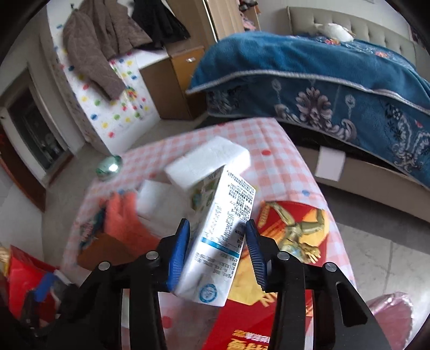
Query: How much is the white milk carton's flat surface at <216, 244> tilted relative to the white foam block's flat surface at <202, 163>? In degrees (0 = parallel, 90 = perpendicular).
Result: 45°
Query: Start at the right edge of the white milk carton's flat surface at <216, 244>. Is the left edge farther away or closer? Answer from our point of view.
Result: Closer
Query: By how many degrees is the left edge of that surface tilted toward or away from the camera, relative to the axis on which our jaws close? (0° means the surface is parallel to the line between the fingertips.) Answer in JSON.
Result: {"direction": "toward", "degrees": 33}
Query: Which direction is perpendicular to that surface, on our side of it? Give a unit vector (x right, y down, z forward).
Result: [0.54, -0.39, -0.75]
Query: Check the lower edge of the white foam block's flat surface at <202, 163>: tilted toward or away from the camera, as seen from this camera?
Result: Toward
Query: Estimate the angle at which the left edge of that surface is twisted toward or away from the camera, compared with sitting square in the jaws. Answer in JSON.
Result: {"direction": "away", "degrees": 10}
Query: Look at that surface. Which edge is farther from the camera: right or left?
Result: Left
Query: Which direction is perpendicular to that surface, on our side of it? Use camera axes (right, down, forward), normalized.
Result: [-0.17, -0.68, -0.71]
